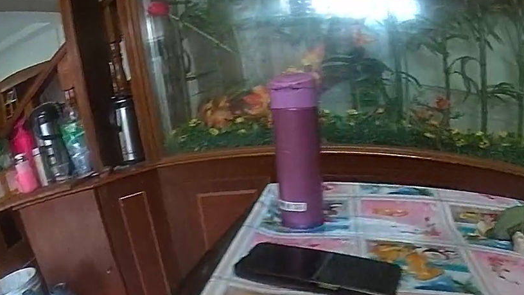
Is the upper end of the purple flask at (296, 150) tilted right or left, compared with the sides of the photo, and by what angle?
Left by 3 degrees.
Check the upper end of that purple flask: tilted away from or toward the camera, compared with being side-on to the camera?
Toward.
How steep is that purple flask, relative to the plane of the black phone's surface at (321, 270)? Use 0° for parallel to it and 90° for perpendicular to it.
88 degrees.
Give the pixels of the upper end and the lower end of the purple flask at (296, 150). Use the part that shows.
(292, 73) and (299, 229)
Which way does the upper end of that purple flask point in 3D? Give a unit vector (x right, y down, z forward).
[-0.07, -0.99, -0.15]
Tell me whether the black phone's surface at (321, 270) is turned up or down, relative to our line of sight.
Up.
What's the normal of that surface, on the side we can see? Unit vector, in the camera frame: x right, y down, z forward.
[-0.05, -0.98, -0.18]
